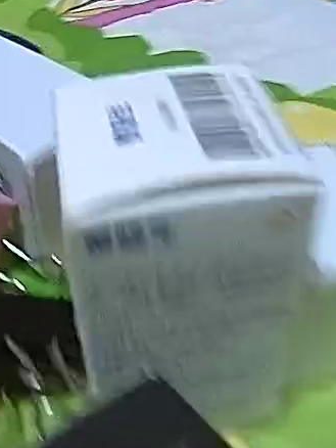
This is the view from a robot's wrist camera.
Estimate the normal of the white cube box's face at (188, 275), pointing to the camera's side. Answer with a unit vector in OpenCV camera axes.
(0.19, 0.65, -0.74)
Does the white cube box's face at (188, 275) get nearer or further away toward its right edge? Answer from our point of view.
Further away.
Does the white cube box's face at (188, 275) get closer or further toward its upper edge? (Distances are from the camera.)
Closer.
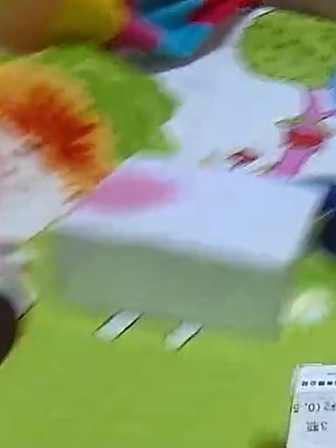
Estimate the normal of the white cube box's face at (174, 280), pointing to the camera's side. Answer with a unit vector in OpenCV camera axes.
(-0.35, 0.45, -0.82)
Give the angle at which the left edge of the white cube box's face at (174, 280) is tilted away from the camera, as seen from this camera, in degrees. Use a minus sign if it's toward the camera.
23
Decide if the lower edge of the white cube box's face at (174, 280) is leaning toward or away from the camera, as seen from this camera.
Away.
